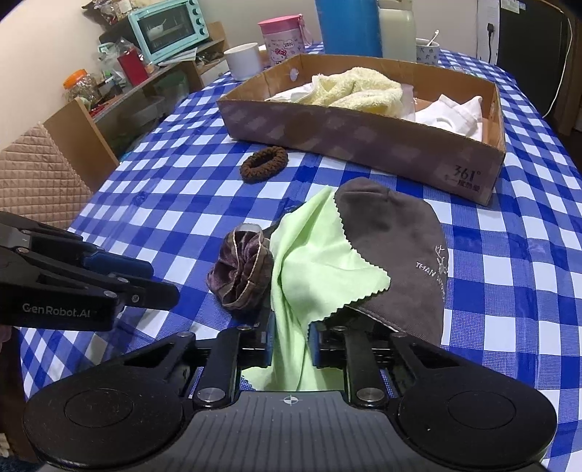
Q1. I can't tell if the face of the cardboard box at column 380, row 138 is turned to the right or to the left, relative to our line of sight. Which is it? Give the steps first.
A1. Normal (right, down, forward): x=-0.54, y=0.72, z=-0.44
Result: Left

